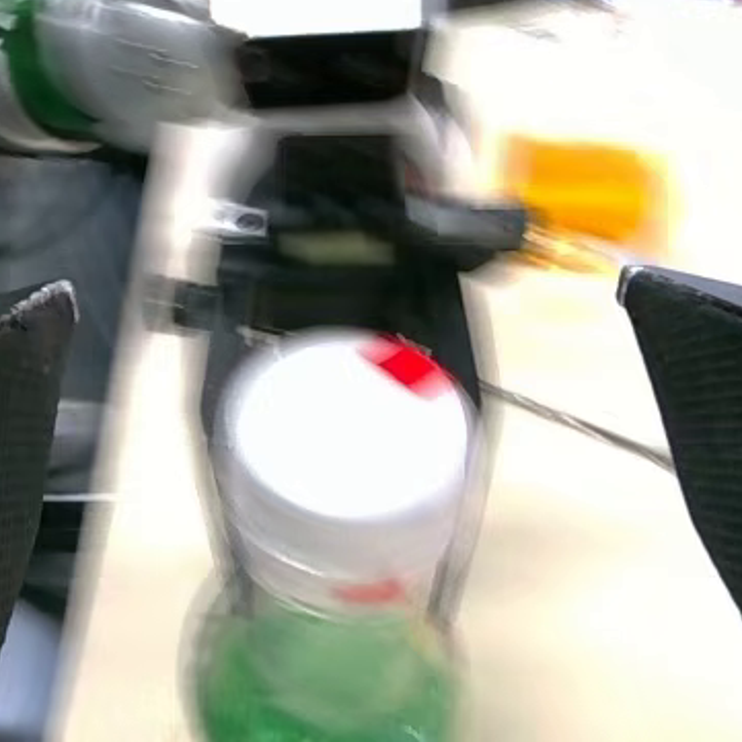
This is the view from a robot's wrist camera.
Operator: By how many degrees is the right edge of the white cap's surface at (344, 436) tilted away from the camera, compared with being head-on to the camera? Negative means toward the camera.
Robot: -1
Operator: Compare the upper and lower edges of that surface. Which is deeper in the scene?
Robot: upper
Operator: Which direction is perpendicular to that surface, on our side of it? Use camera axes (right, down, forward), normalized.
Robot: x=0.01, y=-0.61, z=-0.79
